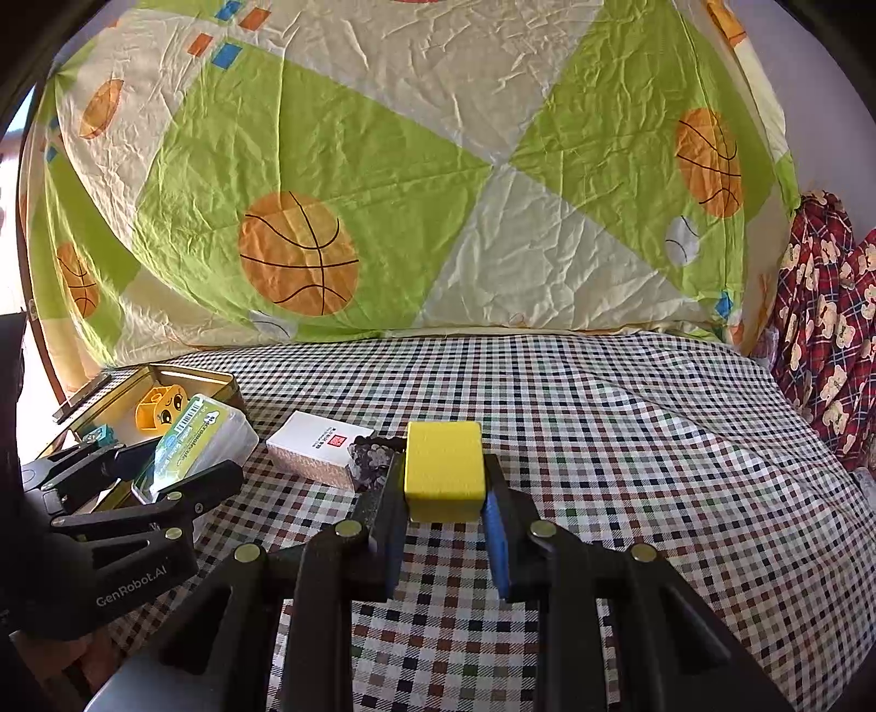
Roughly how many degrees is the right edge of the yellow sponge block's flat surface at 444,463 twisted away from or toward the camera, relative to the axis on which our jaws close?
Toward by 1 degree.

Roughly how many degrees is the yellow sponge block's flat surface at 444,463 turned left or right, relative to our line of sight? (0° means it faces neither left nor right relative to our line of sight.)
Left by 1 degree.

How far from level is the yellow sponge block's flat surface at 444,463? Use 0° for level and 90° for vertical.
21 degrees.

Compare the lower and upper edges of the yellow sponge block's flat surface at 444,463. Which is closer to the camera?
Lower.

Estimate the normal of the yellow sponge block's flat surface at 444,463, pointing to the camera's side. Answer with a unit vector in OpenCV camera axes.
x=-0.03, y=-0.68, z=-0.73

